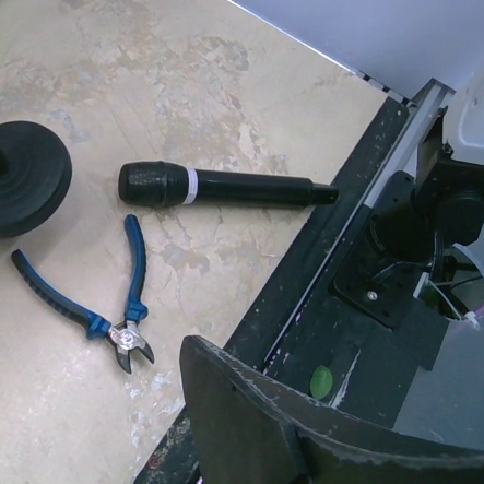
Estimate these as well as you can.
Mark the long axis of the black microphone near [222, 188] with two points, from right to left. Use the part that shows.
[338, 194] and [118, 183]

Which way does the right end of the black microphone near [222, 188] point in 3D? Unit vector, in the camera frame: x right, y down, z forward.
(0.86, 0.02, 0.52)

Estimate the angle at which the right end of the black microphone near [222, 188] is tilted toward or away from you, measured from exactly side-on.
30° away.

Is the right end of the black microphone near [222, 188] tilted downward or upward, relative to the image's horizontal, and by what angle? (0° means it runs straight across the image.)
3° down.

